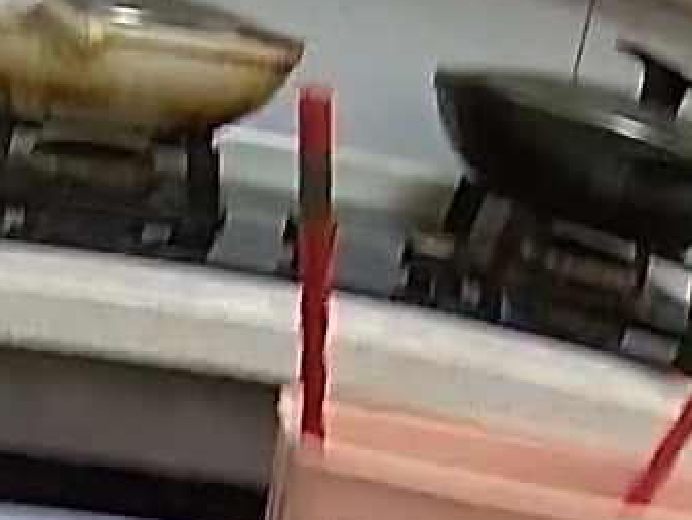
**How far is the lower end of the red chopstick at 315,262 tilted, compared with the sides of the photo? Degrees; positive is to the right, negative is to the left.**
-1

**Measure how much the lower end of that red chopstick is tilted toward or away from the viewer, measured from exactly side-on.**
14° away

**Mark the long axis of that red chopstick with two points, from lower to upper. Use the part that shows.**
312,438 and 316,87

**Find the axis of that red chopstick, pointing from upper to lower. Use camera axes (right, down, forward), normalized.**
[-0.03, 0.97, 0.23]

